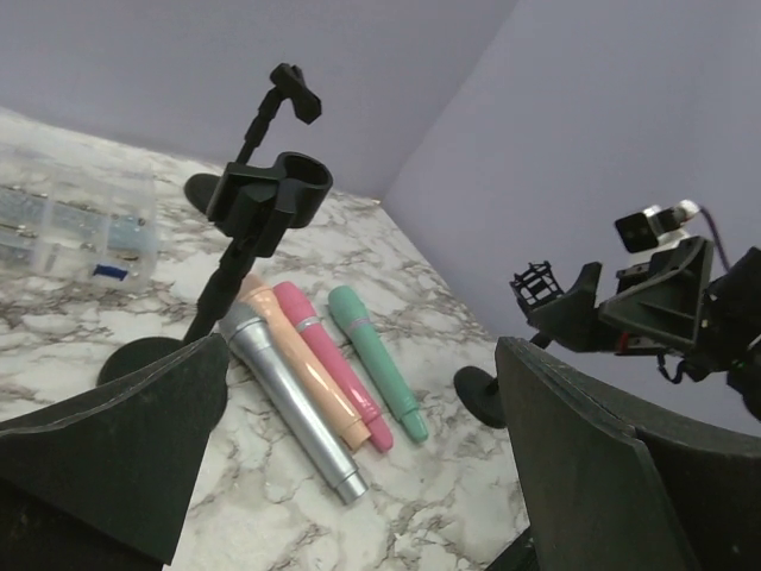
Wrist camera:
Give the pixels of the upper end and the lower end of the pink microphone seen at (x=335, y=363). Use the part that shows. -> (x=279, y=283) and (x=393, y=446)
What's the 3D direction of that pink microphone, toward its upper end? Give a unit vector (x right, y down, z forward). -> x=-0.59, y=-0.74, z=0.32
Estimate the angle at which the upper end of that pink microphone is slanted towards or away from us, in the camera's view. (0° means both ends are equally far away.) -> 15 deg away
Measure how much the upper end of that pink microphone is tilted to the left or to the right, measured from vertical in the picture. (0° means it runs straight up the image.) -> 35 deg left
